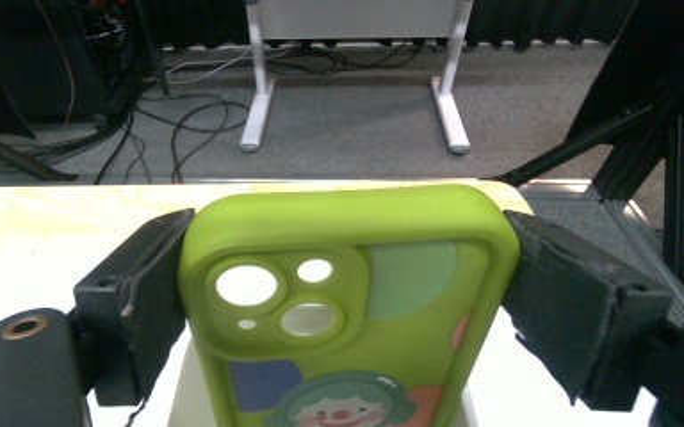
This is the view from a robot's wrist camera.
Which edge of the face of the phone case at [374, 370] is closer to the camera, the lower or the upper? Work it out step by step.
Normal (right, down, forward): (0.16, 0.50, -0.85)
Result: Upper.
